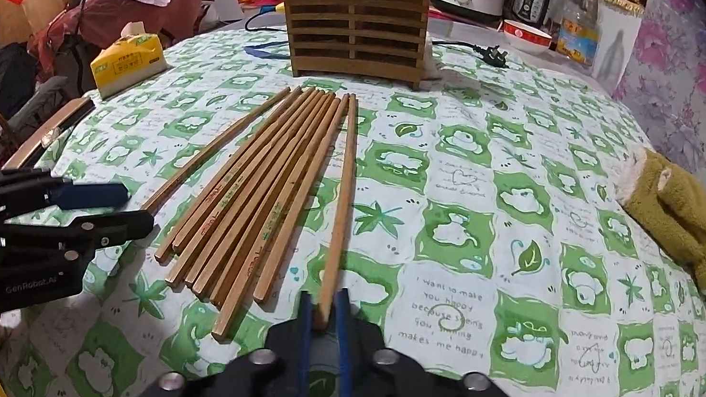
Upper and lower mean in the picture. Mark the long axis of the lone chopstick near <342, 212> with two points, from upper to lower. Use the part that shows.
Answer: <357, 94> and <324, 330>
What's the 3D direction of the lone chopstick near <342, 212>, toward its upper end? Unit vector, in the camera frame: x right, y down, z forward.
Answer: x=0.08, y=-0.71, z=0.70
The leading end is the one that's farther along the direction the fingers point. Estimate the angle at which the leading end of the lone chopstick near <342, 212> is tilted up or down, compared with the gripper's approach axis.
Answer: up by 36 deg
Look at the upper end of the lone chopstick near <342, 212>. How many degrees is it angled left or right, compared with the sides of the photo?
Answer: right by 8 deg
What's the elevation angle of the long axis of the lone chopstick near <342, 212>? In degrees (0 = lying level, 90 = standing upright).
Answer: 0 deg
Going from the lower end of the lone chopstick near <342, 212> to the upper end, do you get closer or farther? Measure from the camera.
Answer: farther
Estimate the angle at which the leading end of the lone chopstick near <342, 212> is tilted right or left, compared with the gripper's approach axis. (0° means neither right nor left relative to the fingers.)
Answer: right by 10 deg
